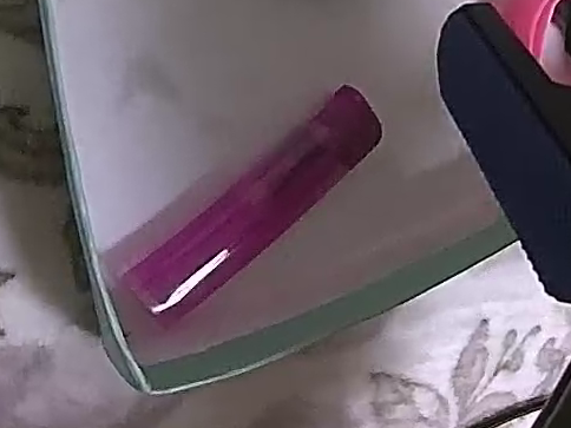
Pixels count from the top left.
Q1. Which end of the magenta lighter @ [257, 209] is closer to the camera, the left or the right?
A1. The left end.

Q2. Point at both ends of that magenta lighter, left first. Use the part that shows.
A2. [138, 309] and [369, 99]

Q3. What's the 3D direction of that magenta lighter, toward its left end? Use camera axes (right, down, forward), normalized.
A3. [-0.69, 0.69, -0.21]

